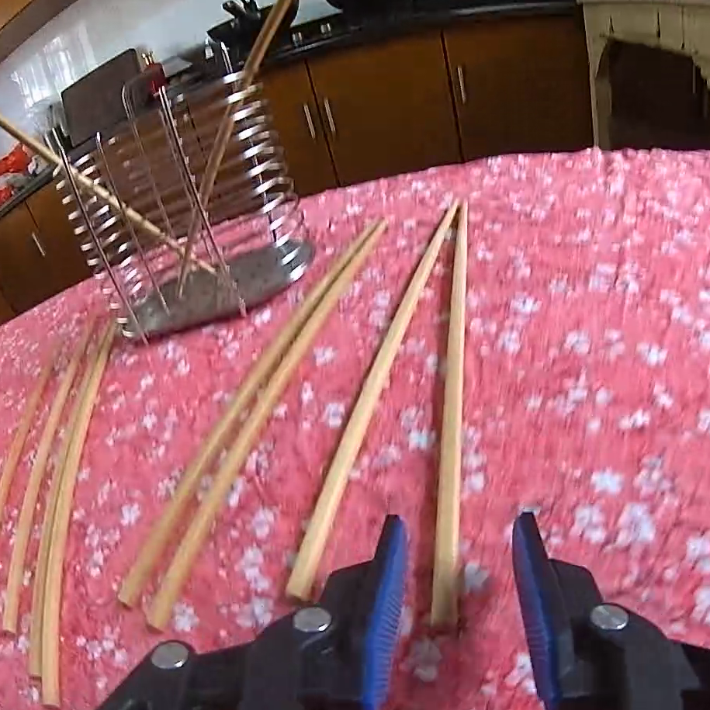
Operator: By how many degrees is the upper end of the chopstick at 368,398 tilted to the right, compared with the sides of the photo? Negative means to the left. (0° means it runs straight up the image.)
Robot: 22
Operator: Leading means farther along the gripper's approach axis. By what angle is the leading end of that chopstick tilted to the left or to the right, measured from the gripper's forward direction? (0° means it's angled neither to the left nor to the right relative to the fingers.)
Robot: Right by 13°.
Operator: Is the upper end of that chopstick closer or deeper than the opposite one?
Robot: Deeper.
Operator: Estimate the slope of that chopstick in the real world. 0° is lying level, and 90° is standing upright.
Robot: 1°.
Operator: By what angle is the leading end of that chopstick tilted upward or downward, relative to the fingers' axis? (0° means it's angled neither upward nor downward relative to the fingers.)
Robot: Up by 35°.
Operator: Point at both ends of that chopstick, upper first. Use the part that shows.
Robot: 455,201 and 294,599
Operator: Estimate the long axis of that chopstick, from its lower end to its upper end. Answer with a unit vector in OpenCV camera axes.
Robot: (0.32, -0.67, 0.66)
